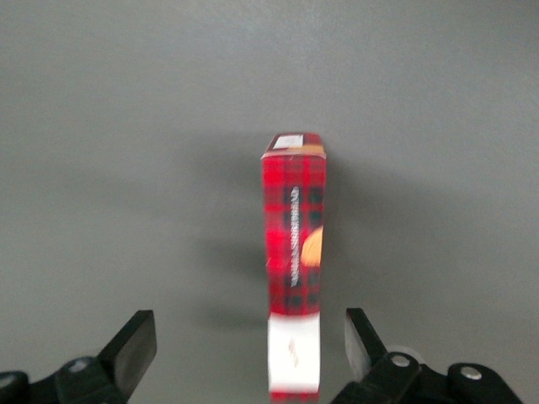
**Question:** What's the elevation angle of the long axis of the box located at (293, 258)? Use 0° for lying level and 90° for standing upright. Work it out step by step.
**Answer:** Ends: upper (293, 133); lower (293, 399)
Axis, lower to upper (right, down, forward): (-0.02, -0.96, -0.27)
Up: (-0.07, 0.31, -0.95)
Result: 3 deg

